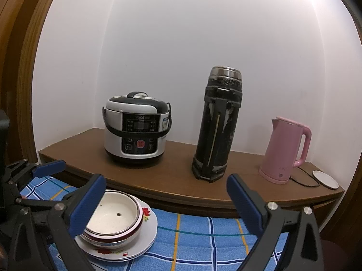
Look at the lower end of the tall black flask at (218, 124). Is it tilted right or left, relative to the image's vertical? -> left
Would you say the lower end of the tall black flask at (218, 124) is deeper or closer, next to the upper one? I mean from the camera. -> deeper
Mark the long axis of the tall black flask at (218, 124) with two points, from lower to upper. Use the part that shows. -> (203, 180) and (228, 67)
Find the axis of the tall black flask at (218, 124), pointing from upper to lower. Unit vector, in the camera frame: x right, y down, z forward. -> (-0.18, 0.95, 0.24)
